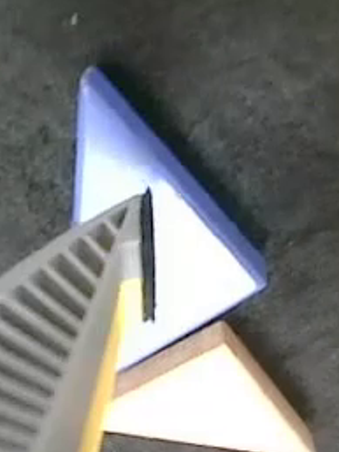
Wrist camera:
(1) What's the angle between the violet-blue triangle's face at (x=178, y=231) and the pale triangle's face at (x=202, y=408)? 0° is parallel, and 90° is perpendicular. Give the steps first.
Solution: Normal (right, down, forward): [-0.06, 0.53, -0.85]
Other normal: [0.01, 0.55, -0.83]
Result: 4°
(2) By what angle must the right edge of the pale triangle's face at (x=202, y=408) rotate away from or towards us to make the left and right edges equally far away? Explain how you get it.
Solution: Normal (right, down, forward): [0.01, 0.55, -0.83]
Result: turn it 3° towards us
